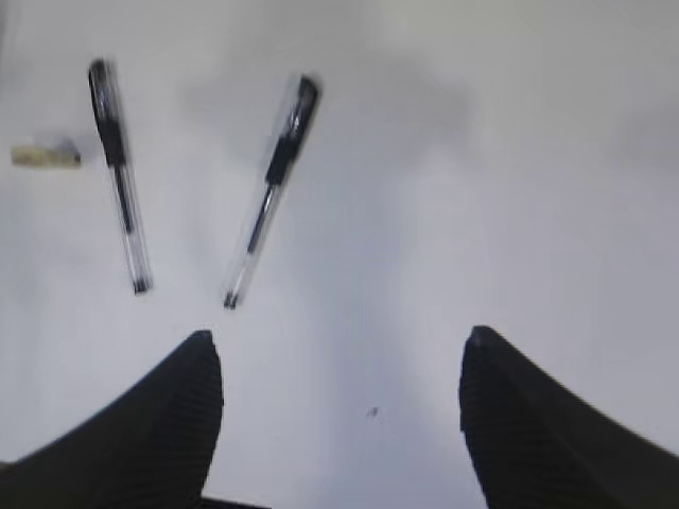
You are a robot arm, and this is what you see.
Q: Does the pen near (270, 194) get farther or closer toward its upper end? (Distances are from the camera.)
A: Closer.
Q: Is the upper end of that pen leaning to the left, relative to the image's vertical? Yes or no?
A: No.
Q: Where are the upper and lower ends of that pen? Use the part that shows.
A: (312, 78) and (229, 308)
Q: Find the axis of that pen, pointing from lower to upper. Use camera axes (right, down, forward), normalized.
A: x=0.36, y=-0.91, z=-0.22
